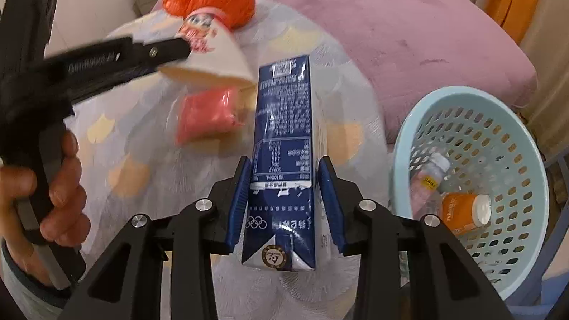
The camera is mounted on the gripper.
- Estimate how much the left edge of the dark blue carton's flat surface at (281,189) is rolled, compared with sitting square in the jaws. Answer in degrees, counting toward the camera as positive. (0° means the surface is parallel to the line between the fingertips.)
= -17
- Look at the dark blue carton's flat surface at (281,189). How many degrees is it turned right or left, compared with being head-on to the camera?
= 18 degrees left
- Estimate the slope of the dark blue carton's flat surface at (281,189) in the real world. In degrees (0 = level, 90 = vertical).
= 13 degrees
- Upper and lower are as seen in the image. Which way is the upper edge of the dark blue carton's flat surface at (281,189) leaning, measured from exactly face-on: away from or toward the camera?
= away from the camera
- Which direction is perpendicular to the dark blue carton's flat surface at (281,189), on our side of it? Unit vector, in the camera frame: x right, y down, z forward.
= x=-0.29, y=-0.34, z=-0.89
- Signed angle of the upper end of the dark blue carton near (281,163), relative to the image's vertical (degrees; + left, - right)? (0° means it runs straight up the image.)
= -2
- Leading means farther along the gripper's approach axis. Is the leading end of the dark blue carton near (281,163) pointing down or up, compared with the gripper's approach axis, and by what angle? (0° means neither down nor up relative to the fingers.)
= 43 degrees up
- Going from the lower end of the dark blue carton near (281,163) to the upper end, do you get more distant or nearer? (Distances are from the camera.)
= more distant
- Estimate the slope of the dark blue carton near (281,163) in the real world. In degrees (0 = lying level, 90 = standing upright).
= 1 degree
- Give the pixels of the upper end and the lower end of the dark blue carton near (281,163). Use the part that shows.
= (286,54) and (277,271)
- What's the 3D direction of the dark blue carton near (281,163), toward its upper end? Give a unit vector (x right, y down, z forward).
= x=0.04, y=-0.94, z=0.34
